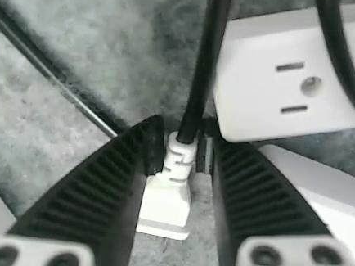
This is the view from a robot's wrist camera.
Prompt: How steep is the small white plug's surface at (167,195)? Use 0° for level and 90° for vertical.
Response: 4°.

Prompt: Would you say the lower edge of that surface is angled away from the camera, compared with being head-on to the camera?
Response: Yes.

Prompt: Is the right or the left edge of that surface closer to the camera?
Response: Right.

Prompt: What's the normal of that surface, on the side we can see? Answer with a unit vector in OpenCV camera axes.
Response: (-0.13, 0.60, -0.79)

